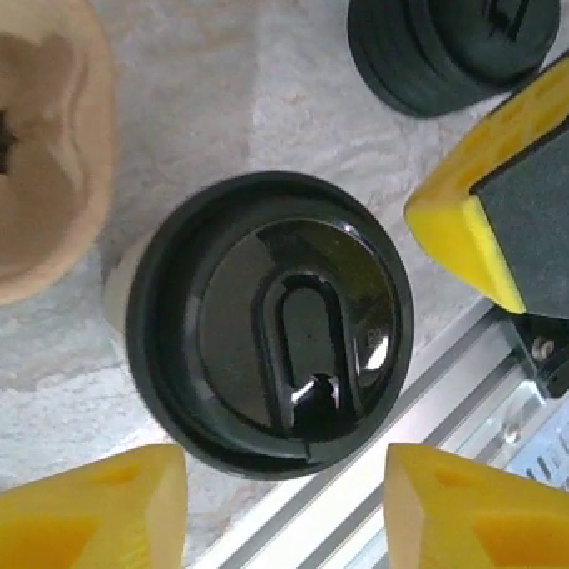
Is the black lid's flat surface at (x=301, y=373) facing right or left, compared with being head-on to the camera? Right
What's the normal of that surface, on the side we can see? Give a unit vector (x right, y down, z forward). (0.28, -0.01, -0.96)
